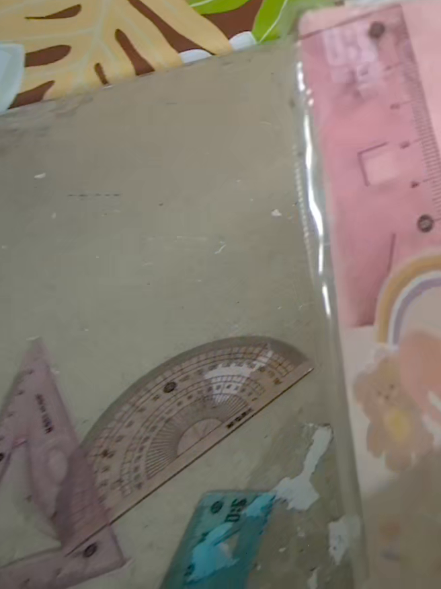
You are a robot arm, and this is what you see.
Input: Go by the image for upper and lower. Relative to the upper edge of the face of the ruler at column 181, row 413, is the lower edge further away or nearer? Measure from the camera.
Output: Nearer.
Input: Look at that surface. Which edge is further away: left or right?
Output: Left.
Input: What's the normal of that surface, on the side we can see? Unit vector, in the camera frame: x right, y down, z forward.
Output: x=-0.35, y=-0.61, z=-0.71
